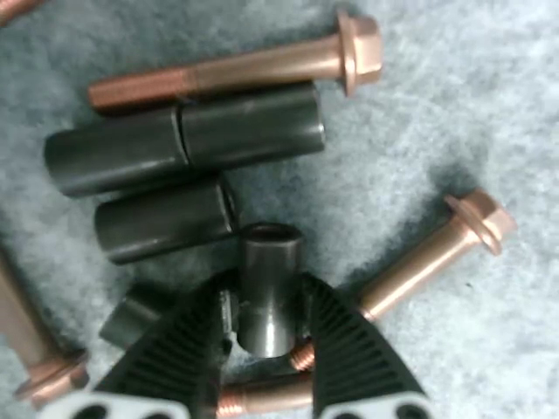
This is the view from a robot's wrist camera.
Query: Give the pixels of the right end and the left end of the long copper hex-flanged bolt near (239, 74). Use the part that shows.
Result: (382, 52) and (88, 97)
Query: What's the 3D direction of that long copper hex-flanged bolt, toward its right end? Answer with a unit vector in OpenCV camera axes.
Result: x=0.98, y=-0.11, z=-0.15
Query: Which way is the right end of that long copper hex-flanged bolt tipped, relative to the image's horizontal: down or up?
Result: up
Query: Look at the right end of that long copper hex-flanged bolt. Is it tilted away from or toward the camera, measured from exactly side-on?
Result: toward
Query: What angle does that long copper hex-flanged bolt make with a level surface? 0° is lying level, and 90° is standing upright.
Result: 5 degrees
